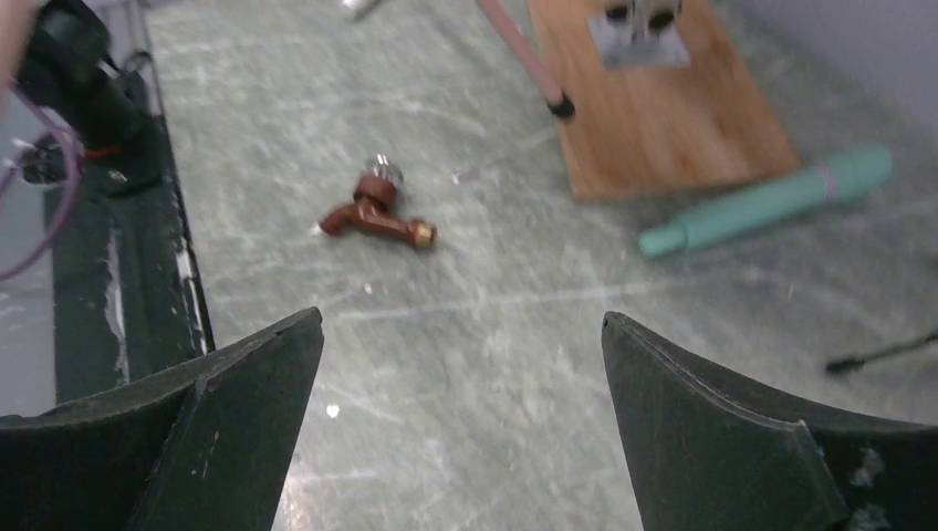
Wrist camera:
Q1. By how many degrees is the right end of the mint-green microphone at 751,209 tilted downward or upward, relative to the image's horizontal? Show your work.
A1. Ends: right 893,160; left 640,248
Result: 19 degrees up.

